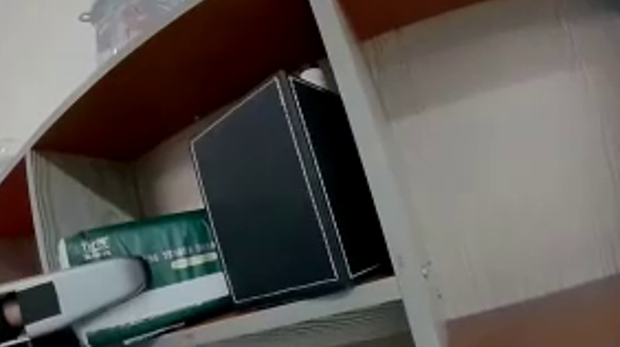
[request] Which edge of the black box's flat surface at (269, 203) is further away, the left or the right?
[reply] The left edge.
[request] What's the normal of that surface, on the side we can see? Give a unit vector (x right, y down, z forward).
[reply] x=-0.57, y=-0.05, z=-0.82
